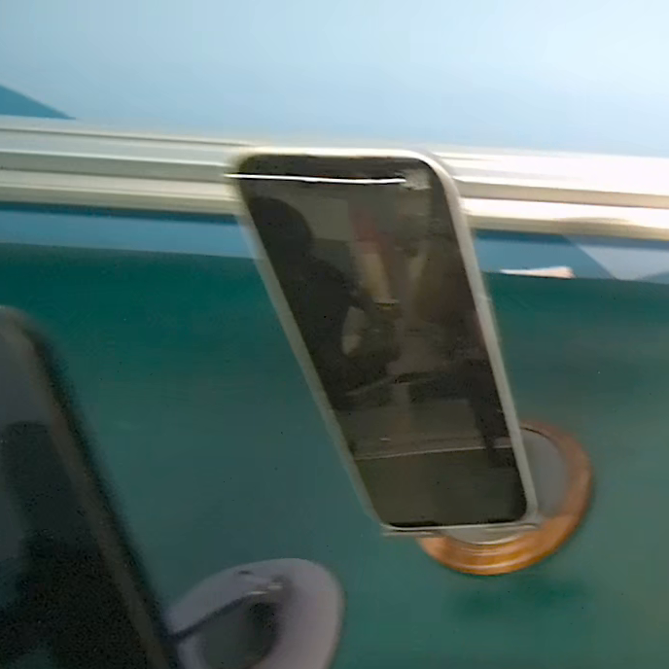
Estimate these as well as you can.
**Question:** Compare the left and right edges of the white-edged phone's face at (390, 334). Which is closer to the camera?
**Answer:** right

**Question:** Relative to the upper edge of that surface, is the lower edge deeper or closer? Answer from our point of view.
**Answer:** deeper

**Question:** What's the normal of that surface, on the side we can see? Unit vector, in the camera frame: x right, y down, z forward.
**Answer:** [-0.40, 0.40, -0.83]

